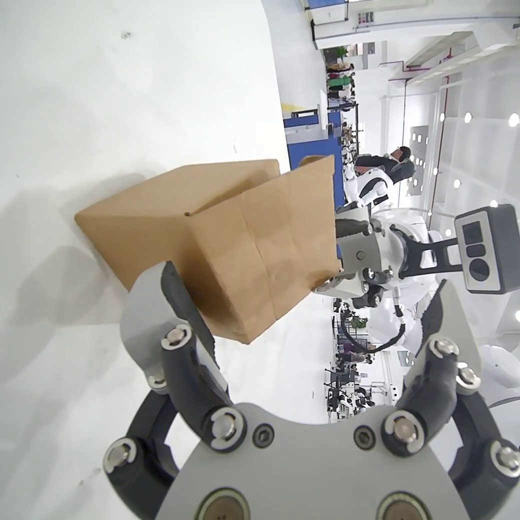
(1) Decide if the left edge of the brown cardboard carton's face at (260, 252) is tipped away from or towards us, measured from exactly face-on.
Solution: Towards
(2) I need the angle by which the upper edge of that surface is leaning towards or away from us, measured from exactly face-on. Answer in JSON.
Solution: {"direction": "towards", "degrees": 15}
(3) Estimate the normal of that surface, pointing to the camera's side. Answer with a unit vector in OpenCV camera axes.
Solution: (0.59, 0.23, -0.77)
